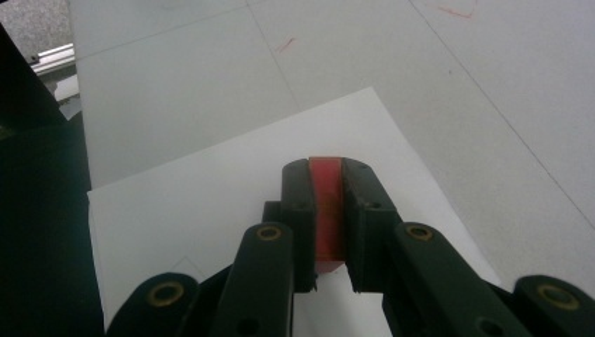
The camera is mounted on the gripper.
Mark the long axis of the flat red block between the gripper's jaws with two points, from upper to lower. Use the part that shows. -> <327, 157> and <331, 273>
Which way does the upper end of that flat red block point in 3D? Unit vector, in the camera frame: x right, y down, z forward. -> x=0.02, y=-0.87, z=0.49
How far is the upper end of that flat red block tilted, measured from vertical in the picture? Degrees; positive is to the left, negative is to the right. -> 2
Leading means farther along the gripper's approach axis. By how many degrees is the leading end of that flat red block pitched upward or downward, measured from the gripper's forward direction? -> 44° up
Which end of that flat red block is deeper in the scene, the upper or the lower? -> upper
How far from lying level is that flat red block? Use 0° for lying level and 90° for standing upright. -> 6°
